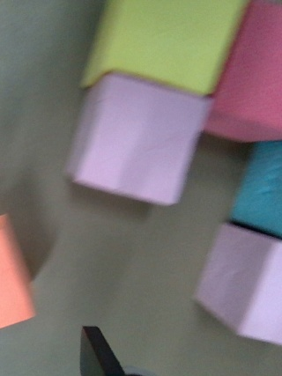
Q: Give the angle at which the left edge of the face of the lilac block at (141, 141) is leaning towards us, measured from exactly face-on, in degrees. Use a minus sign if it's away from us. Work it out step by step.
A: Normal (right, down, forward): x=0.32, y=0.10, z=-0.94
Result: 19
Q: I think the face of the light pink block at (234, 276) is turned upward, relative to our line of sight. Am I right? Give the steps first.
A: Normal (right, down, forward): x=-0.90, y=-0.26, z=-0.36
Result: Yes.
